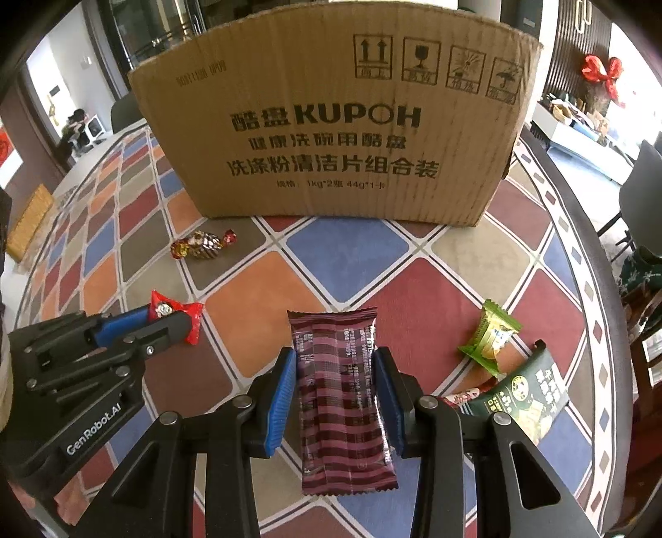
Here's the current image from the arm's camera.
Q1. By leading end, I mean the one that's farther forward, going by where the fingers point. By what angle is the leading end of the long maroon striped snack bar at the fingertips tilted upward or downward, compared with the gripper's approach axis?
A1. Upward by 43°

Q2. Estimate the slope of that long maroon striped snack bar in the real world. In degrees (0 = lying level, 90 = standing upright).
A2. 4°

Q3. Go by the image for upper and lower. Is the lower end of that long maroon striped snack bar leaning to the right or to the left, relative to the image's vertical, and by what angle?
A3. To the right by 3°

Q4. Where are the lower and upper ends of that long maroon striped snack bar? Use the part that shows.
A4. (x=345, y=495) and (x=335, y=308)

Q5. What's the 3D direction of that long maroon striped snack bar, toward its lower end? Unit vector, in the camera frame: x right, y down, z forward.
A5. [0.04, 0.81, -0.58]

